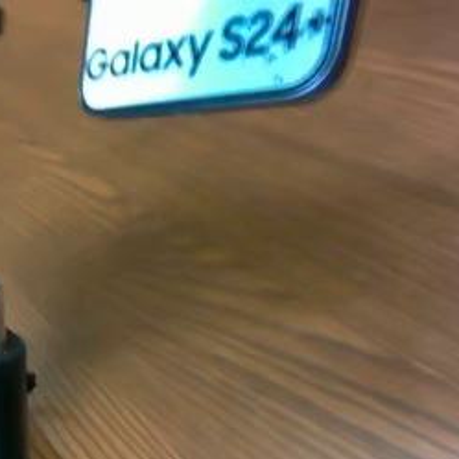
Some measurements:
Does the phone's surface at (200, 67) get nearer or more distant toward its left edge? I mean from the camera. More distant.
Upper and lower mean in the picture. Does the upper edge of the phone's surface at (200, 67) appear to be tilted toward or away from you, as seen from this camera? Away.
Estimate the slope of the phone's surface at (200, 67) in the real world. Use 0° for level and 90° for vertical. 26 degrees.
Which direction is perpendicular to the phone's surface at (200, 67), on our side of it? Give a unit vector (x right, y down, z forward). x=-0.56, y=-0.08, z=-0.83
